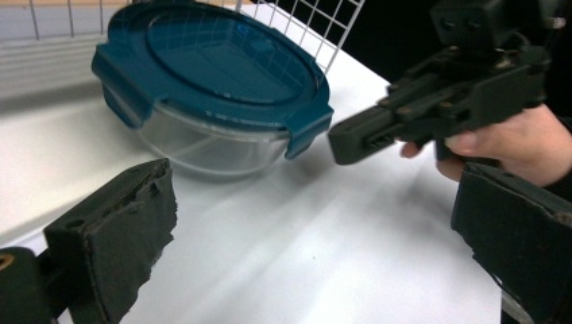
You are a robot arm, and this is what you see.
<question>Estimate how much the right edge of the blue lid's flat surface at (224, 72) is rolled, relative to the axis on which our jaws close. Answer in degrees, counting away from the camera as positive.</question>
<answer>20</answer>
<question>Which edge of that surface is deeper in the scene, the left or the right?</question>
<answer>the right edge</answer>
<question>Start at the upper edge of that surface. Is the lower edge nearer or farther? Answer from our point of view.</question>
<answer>nearer</answer>
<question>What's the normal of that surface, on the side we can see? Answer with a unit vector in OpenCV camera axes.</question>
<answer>x=0.34, y=-0.68, z=-0.65</answer>
